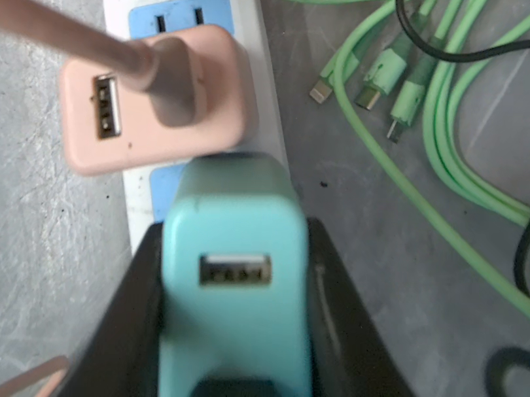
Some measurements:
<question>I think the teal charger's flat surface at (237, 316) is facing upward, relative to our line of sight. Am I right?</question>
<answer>No.</answer>
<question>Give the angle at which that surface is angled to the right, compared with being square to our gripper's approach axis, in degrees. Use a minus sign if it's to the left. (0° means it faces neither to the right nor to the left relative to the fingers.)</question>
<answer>0</answer>
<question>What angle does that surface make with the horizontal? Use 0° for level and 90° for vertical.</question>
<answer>5°.</answer>
